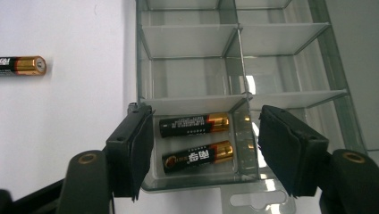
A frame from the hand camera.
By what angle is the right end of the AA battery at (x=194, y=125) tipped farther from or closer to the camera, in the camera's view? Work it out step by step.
Ends: right (x=228, y=120); left (x=160, y=129)
Axis, left to right (right, down, forward): x=0.99, y=-0.12, z=0.05
Result: farther by 4°

